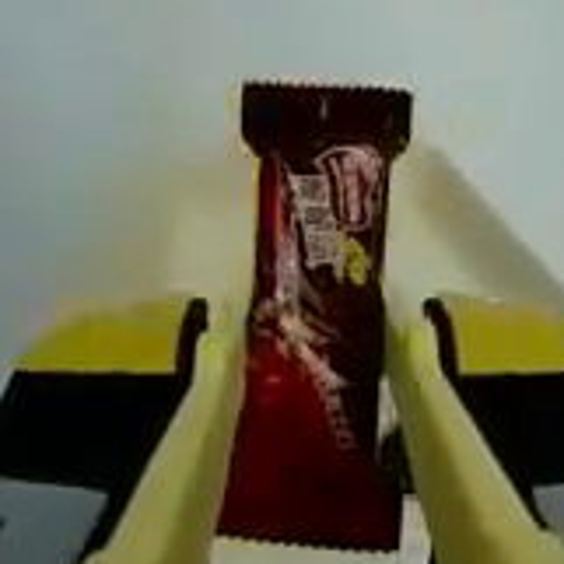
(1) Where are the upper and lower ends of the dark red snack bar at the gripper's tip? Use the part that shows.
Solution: (324, 88) and (308, 548)
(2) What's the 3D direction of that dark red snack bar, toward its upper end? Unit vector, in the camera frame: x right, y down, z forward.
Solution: [0.06, -0.94, 0.33]
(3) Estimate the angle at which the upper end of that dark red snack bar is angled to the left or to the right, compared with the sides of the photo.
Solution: 2 degrees to the right
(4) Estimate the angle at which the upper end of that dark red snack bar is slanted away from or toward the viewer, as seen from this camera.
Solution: 18 degrees away from the viewer
